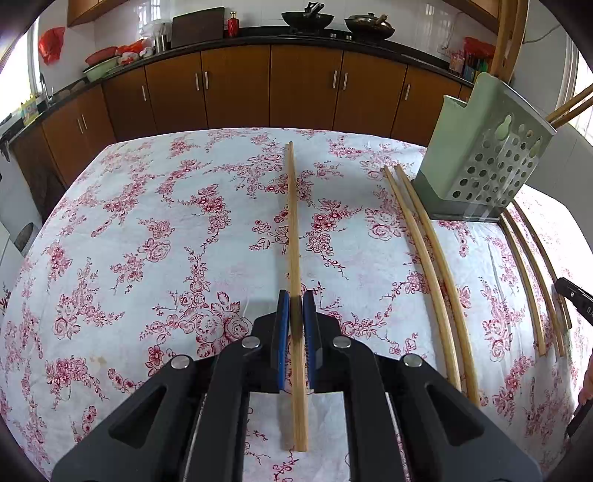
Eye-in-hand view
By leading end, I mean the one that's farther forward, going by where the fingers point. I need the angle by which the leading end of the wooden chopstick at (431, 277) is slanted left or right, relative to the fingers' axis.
0 degrees

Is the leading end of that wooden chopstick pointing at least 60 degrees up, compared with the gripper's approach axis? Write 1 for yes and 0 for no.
0

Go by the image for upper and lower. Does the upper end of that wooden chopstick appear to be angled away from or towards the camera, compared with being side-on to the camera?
Away

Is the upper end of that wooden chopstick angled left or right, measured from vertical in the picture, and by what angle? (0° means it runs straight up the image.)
Left by 18 degrees

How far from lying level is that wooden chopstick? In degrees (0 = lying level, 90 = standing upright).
1 degree

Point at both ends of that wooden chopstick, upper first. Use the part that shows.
(384, 166) and (455, 392)

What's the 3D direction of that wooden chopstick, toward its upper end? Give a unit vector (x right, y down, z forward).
x=0.00, y=-0.78, z=0.63

